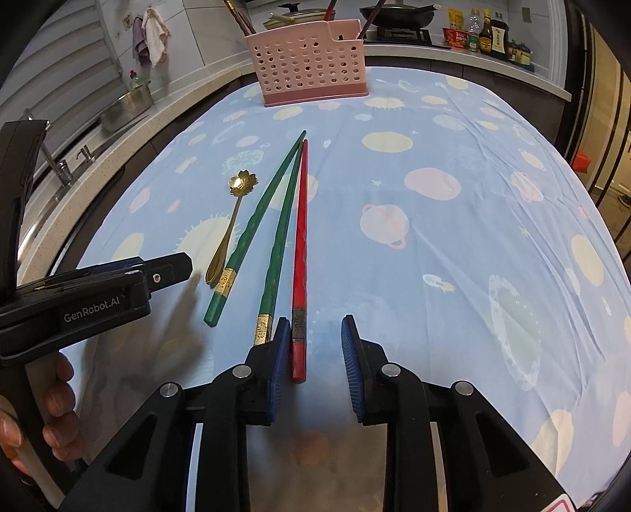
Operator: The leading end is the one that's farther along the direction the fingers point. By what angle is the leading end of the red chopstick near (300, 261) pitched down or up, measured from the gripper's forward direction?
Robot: up by 40 degrees
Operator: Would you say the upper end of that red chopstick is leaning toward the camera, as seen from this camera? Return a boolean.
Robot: false
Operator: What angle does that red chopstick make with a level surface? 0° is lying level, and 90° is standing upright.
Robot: 1 degree
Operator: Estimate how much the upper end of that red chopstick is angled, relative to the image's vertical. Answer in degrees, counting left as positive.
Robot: -2
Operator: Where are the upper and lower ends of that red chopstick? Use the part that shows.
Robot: (305, 139) and (298, 383)
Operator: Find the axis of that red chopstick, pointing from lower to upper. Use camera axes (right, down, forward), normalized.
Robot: [-0.01, -0.80, 0.61]
